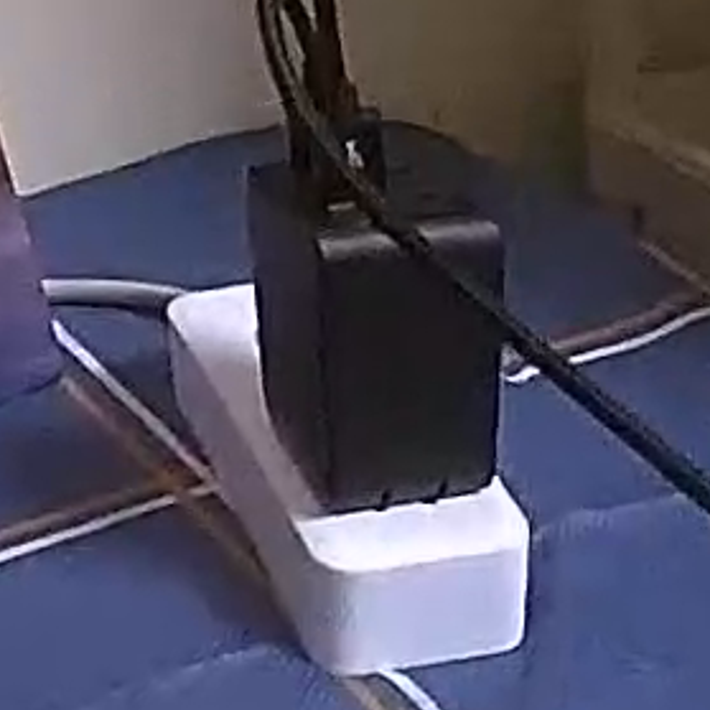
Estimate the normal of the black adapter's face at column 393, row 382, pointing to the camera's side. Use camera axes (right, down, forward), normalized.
[0.32, 0.52, -0.79]
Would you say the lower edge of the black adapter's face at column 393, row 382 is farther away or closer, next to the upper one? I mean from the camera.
Farther away.
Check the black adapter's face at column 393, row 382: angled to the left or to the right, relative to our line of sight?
To the right.
